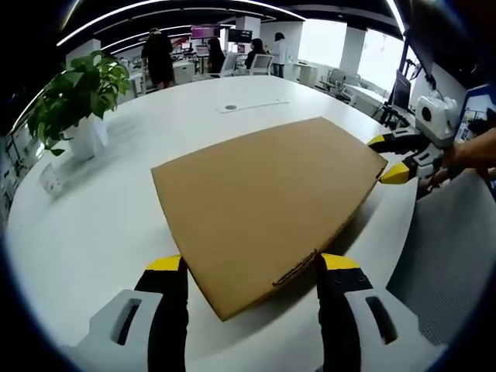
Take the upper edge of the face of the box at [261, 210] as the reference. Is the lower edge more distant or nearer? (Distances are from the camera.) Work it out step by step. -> Normal (right, down, forward): x=0.05, y=-0.67, z=-0.74
Result: nearer
